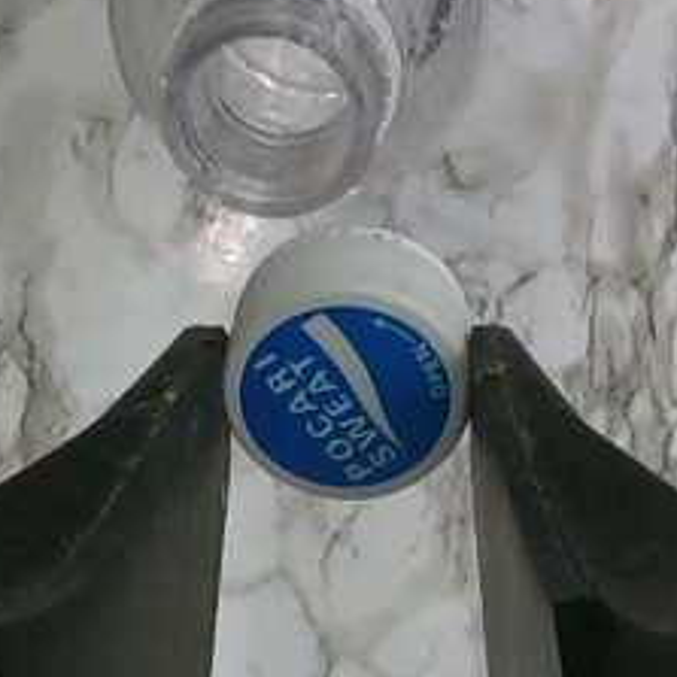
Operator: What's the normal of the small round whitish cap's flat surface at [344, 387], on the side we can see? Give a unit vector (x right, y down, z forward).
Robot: x=-0.04, y=0.49, z=-0.87
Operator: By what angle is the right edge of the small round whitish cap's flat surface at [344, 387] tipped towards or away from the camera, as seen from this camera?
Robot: 2 degrees towards
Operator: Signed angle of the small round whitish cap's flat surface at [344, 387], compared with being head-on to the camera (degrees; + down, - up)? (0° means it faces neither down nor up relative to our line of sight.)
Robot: 32
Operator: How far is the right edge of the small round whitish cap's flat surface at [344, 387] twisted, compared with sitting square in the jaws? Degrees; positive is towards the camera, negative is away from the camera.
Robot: 0
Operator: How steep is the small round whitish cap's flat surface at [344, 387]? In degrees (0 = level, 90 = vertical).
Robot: 34 degrees
